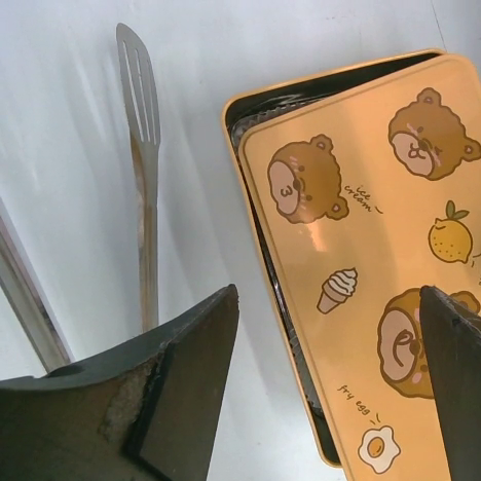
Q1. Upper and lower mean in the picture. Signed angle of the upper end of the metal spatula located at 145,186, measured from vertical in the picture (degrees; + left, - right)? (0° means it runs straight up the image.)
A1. 3

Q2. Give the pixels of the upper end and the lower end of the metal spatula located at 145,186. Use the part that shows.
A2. 138,27 and 152,330

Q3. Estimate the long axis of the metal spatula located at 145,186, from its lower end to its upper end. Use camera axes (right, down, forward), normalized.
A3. x=-0.02, y=-1.00, z=-0.08

